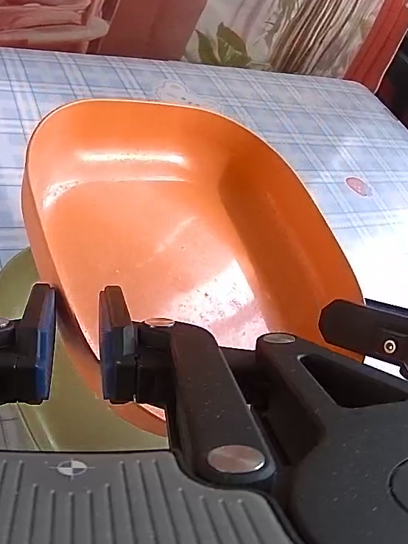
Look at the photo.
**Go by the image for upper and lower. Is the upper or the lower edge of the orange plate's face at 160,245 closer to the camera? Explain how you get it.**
Normal (right, down, forward): x=0.55, y=-0.49, z=-0.68
Result: Lower.

